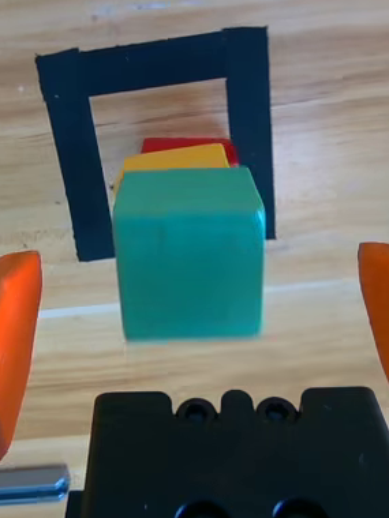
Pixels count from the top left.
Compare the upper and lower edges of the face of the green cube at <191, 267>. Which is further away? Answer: The lower edge
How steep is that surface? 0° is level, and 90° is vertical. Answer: 0 deg
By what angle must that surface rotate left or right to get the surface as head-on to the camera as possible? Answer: Turn it left by 2 deg
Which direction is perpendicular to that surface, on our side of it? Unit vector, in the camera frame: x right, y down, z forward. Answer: (0.04, 0.45, -0.89)
